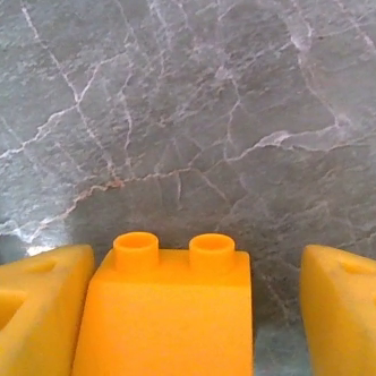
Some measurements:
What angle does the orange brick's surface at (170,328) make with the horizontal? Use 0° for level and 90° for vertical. 15°
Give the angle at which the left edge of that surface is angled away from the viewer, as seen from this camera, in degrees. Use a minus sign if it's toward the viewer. 8
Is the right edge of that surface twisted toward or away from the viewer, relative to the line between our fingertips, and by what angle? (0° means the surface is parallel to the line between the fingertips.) 4° toward
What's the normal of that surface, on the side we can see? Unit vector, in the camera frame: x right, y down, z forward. (-0.09, 0.04, -0.99)
